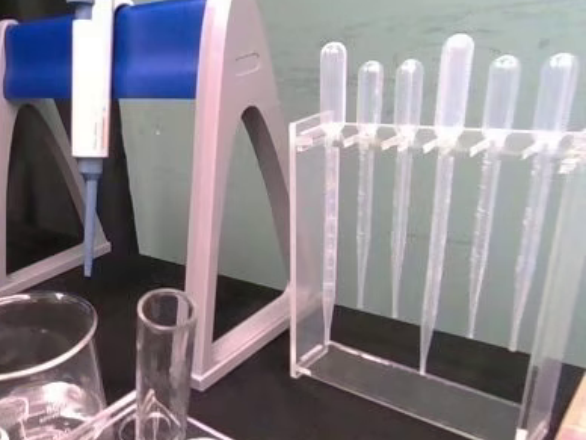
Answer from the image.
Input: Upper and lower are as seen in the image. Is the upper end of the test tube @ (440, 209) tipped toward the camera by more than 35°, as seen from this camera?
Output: No.
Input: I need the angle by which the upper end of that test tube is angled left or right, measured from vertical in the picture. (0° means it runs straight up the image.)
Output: 6° right.
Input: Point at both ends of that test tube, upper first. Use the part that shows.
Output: (458, 33) and (423, 372)
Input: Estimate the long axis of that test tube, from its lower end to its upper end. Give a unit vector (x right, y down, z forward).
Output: (-0.03, -0.91, -0.42)
